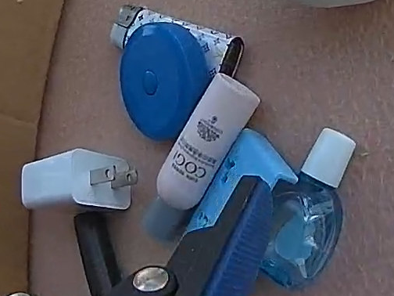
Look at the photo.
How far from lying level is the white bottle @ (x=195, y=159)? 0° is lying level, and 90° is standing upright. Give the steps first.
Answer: Ends: upper (x=240, y=82); lower (x=153, y=237)
Axis, lower to upper (right, down, forward): (0.48, -0.82, -0.32)
Up: (-0.63, -0.16, -0.76)
Result: 4 degrees
